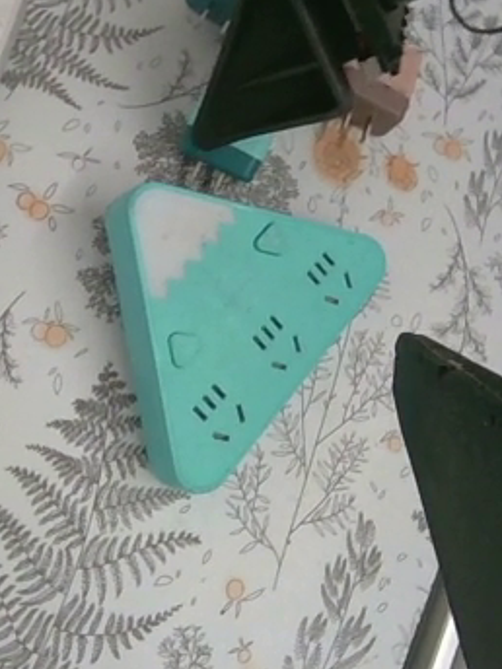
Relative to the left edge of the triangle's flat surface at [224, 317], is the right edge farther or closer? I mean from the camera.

Farther.

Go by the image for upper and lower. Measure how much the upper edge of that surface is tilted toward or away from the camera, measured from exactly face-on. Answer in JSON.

{"direction": "away", "degrees": 3}

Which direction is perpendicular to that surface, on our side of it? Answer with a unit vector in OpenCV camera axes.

x=0.47, y=-0.03, z=-0.88

